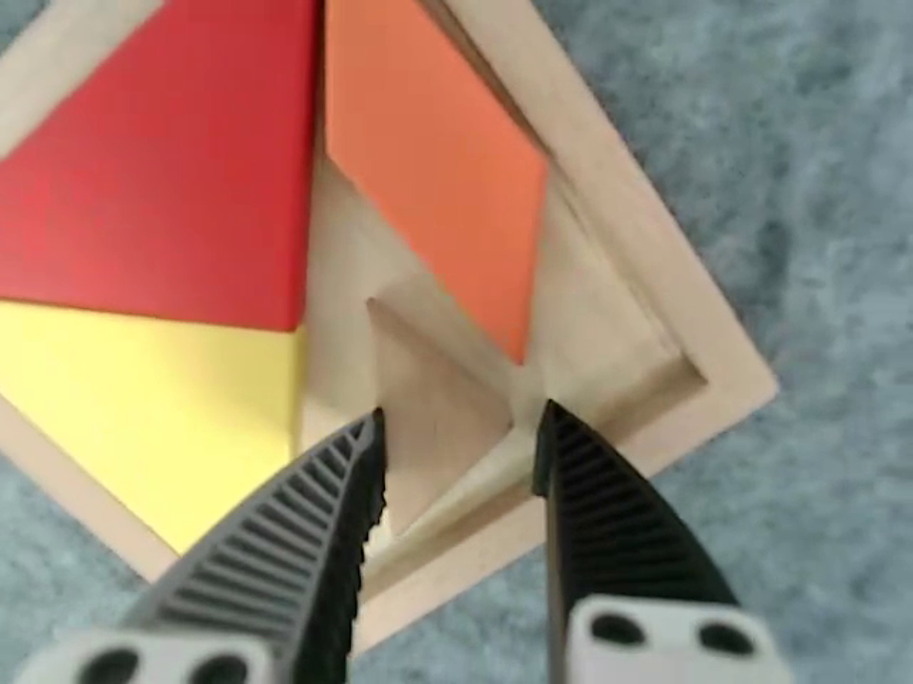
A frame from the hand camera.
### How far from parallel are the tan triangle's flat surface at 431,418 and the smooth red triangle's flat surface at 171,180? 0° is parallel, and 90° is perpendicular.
5°

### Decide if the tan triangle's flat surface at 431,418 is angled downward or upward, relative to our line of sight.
down

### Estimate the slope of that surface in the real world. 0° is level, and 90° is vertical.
6°

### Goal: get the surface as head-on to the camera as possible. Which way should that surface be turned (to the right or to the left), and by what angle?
0°

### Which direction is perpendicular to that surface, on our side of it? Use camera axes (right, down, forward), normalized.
x=0.04, y=0.26, z=-0.96

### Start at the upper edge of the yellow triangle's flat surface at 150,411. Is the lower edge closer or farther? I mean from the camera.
farther

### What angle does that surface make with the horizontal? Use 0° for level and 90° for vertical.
0°

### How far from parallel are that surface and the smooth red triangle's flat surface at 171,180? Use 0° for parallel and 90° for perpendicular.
1°

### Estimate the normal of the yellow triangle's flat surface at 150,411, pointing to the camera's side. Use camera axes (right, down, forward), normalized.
x=-0.01, y=0.36, z=-0.93

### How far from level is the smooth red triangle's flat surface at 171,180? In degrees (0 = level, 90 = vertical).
1°

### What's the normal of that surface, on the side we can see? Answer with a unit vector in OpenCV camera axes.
x=-0.02, y=0.33, z=-0.94

